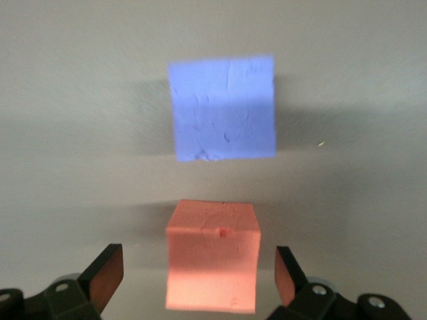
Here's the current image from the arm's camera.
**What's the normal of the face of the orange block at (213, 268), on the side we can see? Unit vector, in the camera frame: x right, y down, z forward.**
(-0.01, 0.16, -0.99)

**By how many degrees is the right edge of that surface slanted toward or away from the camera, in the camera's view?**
Toward the camera by 1 degree

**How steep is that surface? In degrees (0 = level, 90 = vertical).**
1 degree

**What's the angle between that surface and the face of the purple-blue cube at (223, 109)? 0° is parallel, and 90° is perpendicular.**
2 degrees

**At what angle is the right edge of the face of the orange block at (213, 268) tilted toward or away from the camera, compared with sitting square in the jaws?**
0 degrees

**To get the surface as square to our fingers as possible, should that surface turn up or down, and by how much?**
Turn it up by 5 degrees

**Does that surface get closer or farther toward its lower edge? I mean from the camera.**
Farther

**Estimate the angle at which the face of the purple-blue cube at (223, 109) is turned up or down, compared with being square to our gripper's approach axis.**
Down by 6 degrees

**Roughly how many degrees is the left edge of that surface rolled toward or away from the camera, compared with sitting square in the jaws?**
0 degrees

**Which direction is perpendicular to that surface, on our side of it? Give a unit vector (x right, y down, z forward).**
(-0.01, 0.19, -0.98)

